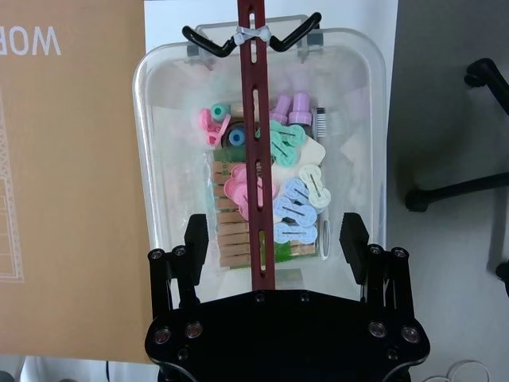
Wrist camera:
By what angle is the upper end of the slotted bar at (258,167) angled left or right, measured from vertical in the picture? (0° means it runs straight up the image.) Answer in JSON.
{"direction": "left", "degrees": 3}

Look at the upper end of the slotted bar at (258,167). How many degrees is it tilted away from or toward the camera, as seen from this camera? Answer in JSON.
{"direction": "toward", "degrees": 11}

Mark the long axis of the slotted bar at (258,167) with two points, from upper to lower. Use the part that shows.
(252,38) and (265,289)

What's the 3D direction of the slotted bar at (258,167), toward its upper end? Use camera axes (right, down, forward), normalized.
[-0.05, -0.97, -0.24]

